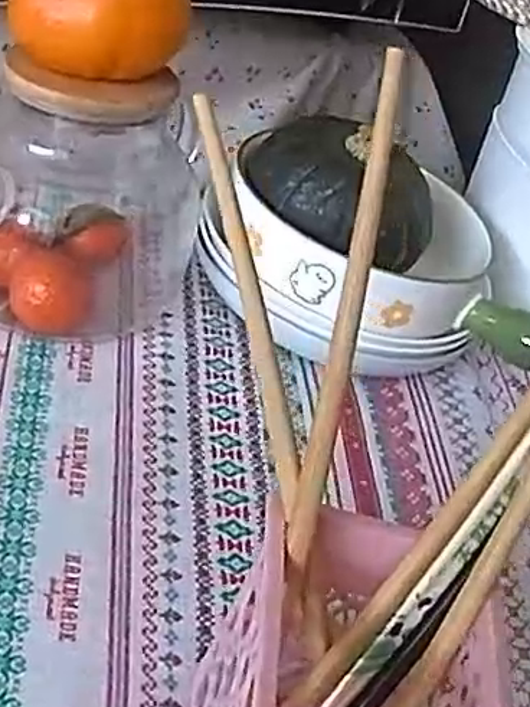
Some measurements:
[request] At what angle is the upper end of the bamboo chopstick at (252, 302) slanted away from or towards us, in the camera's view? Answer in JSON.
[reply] {"direction": "towards", "degrees": 14}
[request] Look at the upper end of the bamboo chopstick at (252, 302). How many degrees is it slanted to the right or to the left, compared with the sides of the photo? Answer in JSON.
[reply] {"direction": "left", "degrees": 13}
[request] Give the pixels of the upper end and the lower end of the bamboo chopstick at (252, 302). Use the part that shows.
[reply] (199, 91) and (296, 516)
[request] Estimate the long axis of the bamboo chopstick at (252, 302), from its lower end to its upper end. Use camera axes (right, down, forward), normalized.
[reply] (-0.19, -0.94, -0.28)
